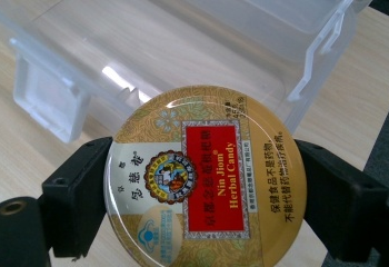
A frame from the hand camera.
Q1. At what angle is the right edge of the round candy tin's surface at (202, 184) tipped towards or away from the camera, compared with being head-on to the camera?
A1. away by 7°

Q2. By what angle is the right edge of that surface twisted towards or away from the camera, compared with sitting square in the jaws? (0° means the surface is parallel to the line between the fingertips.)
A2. 0°

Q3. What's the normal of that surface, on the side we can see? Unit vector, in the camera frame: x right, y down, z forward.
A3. x=0.08, y=-0.28, z=-0.96

